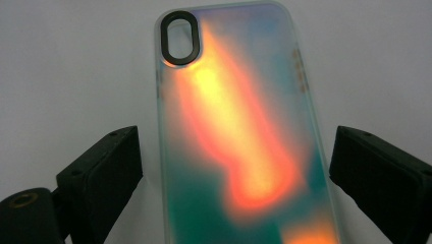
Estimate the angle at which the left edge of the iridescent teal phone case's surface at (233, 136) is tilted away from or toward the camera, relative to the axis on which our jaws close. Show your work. Normal (right, down, forward): (0.03, -0.25, -0.97)
Line between the fingertips: (1.00, 0.01, 0.01)
Result: Toward by 1°.
